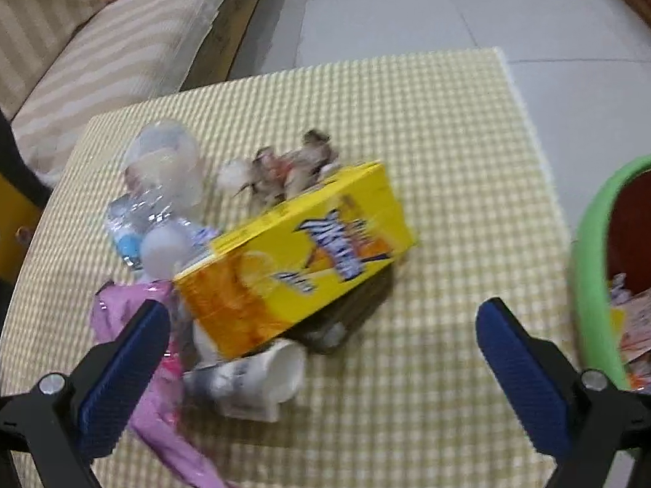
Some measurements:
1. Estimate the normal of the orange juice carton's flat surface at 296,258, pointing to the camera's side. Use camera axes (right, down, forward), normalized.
(0.27, 0.18, -0.95)
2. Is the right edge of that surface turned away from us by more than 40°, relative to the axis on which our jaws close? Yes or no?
No
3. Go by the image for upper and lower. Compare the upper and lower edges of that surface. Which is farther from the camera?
Lower
